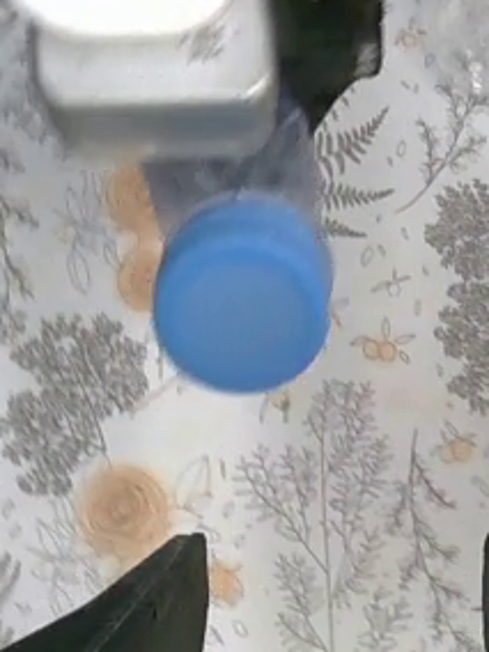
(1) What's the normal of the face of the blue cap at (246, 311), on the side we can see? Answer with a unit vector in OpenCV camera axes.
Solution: [-0.04, 0.37, -0.93]
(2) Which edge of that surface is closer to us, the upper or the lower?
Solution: the upper edge
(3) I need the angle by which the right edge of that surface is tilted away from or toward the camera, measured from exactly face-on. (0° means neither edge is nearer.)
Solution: 2 degrees toward the camera
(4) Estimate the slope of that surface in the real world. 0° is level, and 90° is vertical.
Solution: 36 degrees
